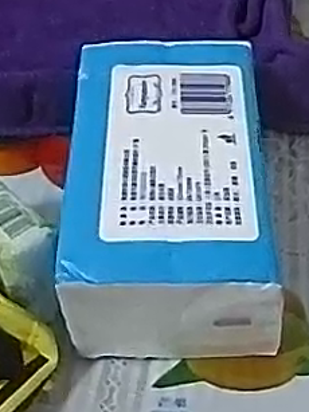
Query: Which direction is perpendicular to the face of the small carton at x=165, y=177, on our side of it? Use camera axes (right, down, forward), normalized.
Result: x=-0.03, y=-0.67, z=-0.74
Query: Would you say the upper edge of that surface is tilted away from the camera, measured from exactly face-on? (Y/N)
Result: Y
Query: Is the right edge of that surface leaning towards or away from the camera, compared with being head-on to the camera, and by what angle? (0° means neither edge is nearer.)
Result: 1 deg towards
